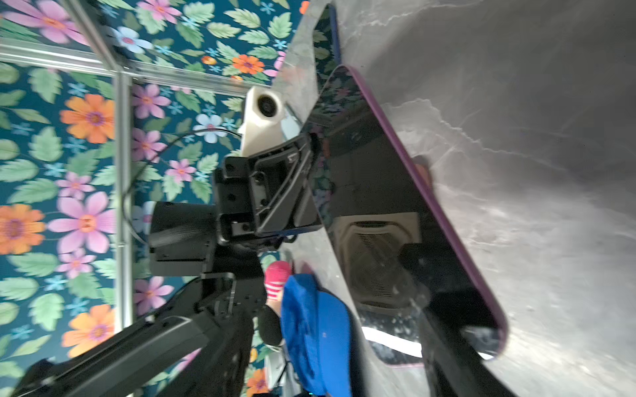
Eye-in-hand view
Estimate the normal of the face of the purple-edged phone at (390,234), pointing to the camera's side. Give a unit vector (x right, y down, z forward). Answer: [-0.82, 0.06, -0.56]
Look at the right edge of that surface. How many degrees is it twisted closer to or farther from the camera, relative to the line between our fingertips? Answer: Closer by 53 degrees
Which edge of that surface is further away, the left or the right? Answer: Left
